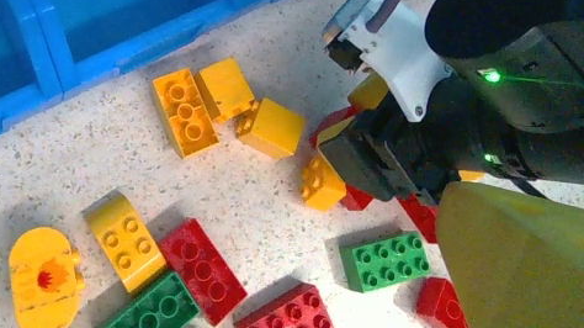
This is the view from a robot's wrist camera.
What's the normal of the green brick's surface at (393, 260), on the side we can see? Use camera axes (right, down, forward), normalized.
x=0.41, y=-0.21, z=-0.89
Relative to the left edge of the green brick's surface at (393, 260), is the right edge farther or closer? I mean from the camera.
Farther
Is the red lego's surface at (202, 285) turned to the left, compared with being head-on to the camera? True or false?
False
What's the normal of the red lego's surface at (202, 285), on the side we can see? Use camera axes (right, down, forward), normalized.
x=0.34, y=-0.17, z=-0.92
